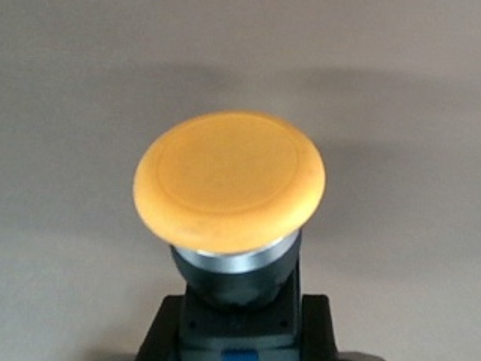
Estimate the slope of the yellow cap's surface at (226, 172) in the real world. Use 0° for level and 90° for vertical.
83 degrees
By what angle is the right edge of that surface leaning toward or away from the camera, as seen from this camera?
4 degrees toward the camera
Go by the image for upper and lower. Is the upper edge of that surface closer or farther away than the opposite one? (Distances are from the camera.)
farther away
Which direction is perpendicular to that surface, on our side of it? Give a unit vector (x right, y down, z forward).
[-0.03, -0.68, -0.73]
